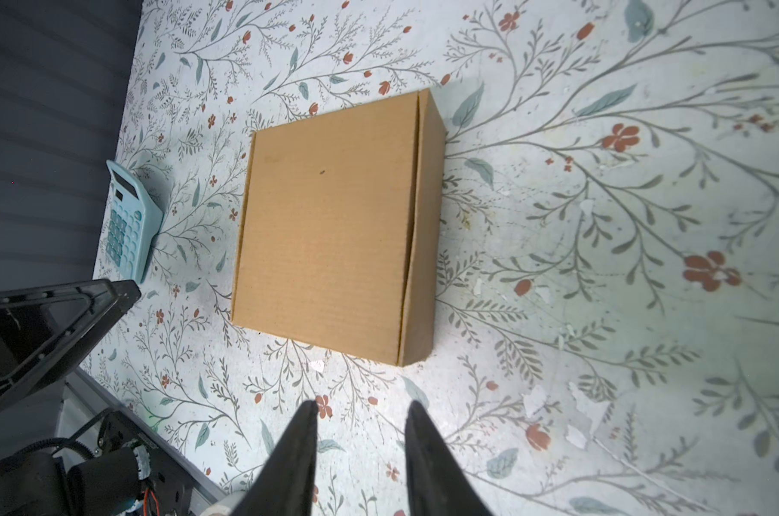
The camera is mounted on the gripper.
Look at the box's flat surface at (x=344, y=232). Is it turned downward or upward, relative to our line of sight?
Upward.
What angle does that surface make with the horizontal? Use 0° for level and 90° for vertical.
1 deg.
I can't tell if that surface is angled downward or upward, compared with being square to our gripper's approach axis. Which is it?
Upward.
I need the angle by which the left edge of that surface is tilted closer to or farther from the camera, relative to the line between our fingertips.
Farther from the camera by 29 deg.
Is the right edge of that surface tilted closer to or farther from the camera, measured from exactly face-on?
Closer to the camera.
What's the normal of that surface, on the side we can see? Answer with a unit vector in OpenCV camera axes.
(-0.41, -0.11, -0.91)
